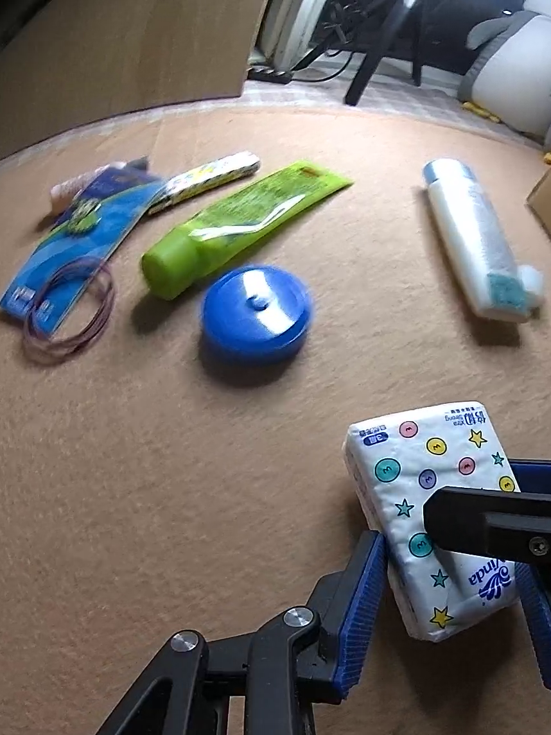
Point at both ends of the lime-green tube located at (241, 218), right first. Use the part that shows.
(343, 163) and (147, 286)
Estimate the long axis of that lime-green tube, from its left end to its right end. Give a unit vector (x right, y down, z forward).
(0.51, -0.64, 0.57)
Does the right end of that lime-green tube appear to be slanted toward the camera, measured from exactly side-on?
No
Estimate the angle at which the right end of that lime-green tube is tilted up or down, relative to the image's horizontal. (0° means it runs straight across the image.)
Up by 32 degrees
